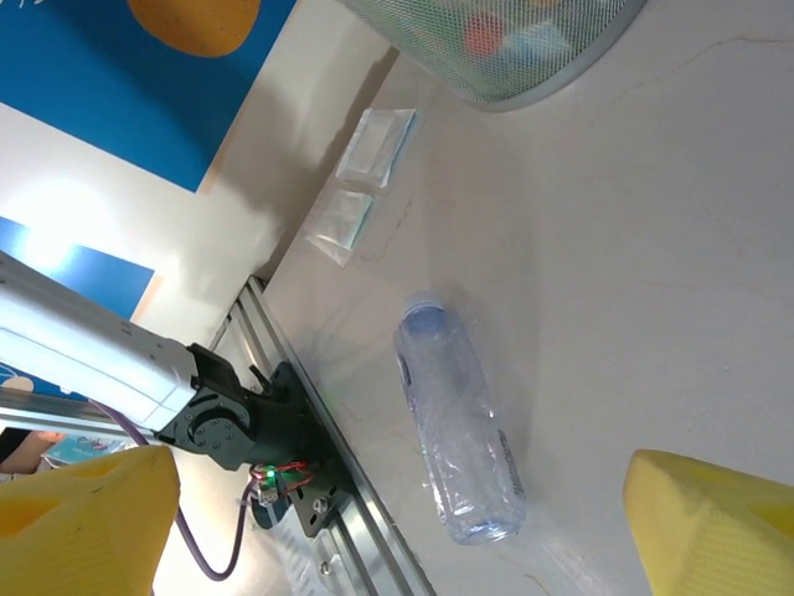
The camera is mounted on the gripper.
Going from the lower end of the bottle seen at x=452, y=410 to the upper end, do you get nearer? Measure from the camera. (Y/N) N
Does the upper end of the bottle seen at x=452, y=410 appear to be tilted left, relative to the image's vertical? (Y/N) Y
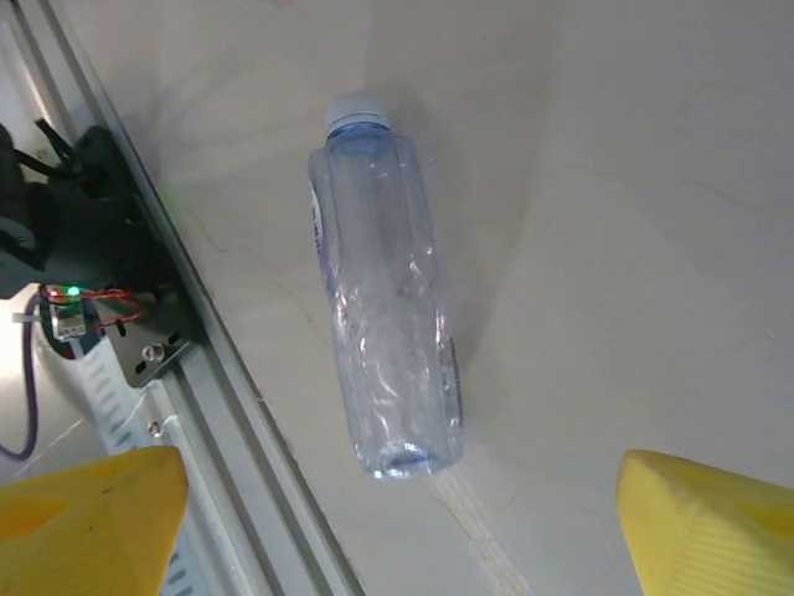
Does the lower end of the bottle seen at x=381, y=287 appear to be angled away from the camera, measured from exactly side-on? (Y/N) N
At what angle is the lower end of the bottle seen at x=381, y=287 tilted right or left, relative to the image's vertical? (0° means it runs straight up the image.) 8° right
